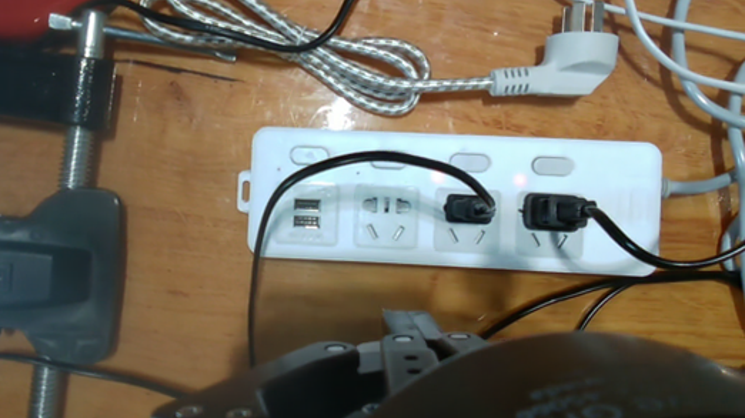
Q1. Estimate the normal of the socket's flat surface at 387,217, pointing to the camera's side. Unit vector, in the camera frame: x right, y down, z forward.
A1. (0.08, 0.09, -0.99)

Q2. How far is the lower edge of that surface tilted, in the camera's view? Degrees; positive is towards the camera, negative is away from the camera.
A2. -6

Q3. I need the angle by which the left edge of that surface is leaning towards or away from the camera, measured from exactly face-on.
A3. 6° towards

